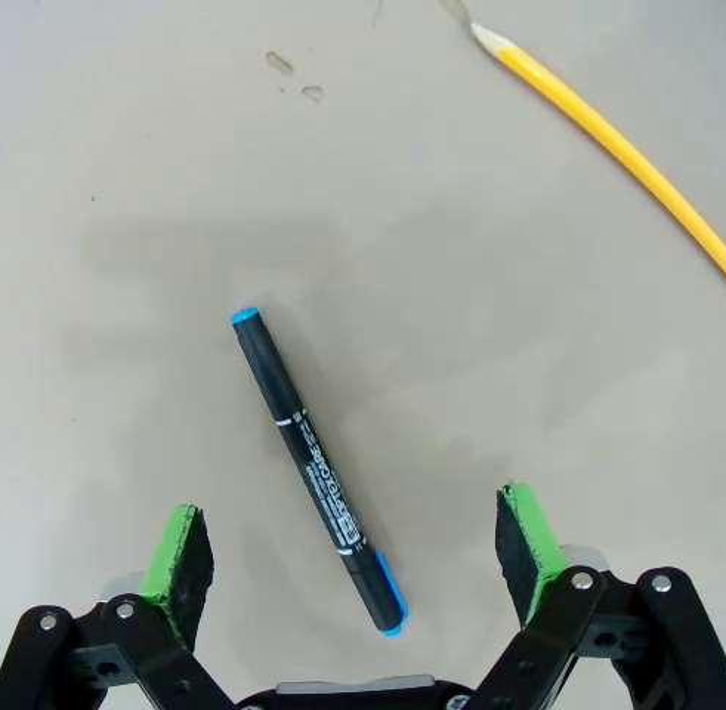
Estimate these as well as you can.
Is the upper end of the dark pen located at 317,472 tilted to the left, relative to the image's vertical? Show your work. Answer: Ends: upper 239,311; lower 400,631
Result: yes
